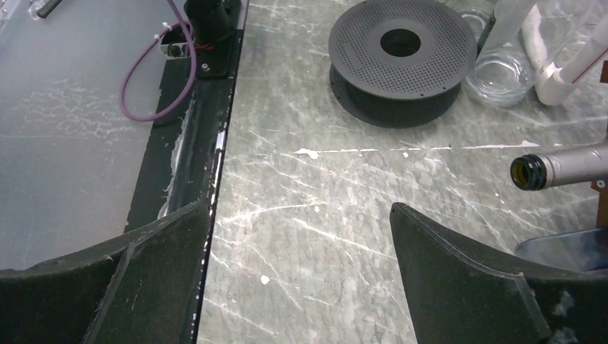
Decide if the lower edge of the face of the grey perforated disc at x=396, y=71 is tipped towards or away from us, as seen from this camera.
towards us
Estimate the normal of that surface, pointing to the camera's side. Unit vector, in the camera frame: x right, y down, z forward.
x=-0.10, y=-0.43, z=-0.90
